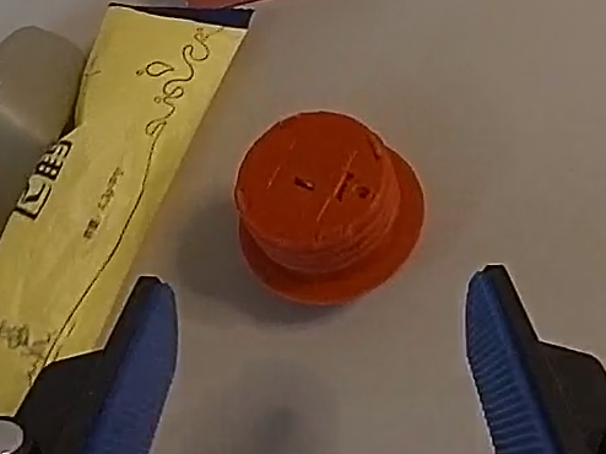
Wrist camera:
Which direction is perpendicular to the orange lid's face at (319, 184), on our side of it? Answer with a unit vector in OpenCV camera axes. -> x=-0.25, y=-0.43, z=-0.87
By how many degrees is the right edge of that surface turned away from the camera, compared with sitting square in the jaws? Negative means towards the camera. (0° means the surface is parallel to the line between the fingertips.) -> -13
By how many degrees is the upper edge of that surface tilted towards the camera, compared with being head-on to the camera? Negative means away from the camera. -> -30
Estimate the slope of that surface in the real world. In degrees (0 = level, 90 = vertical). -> 1°
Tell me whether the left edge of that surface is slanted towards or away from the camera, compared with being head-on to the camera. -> away
